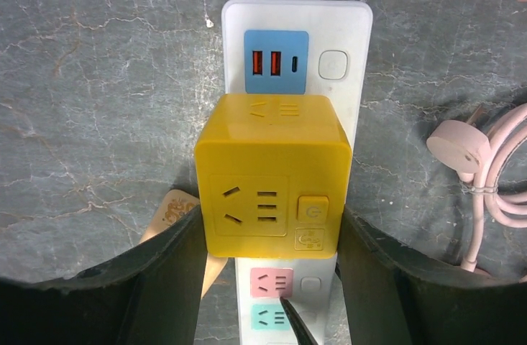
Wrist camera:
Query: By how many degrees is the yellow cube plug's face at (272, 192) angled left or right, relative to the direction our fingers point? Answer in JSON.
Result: {"direction": "left", "degrees": 1}
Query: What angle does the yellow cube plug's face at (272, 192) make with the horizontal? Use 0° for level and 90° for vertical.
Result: 2 degrees
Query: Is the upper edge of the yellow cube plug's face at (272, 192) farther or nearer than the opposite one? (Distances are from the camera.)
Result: Nearer
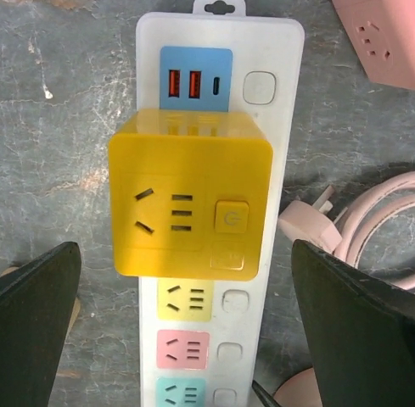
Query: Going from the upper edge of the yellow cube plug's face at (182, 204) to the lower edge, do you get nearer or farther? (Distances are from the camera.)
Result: Farther
